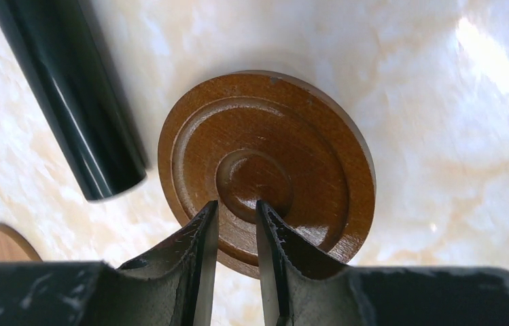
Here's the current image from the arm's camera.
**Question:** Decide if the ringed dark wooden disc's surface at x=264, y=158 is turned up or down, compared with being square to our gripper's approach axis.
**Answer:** up

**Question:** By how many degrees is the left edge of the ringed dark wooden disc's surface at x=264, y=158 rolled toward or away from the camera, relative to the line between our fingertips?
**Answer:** 27° away

